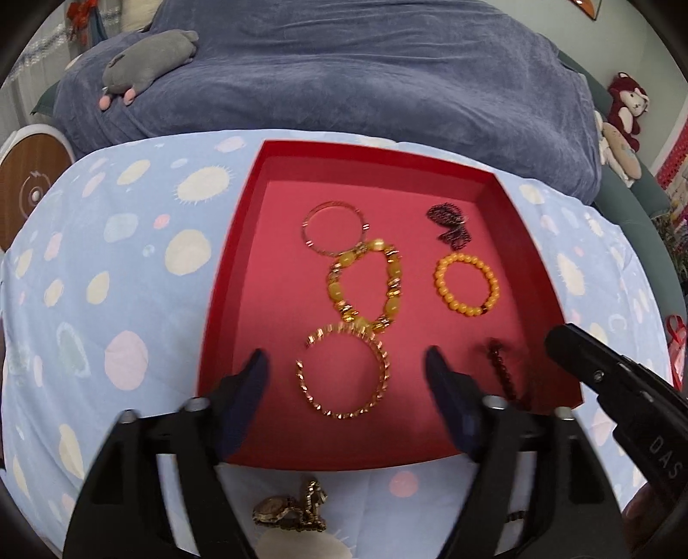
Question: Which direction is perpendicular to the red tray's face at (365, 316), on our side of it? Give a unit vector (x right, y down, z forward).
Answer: [0.12, -0.51, -0.85]

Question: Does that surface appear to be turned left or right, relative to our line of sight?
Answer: Right

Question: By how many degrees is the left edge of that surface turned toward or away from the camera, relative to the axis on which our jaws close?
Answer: Toward the camera by 6 degrees

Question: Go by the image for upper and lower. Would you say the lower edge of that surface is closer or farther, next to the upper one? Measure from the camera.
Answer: Closer

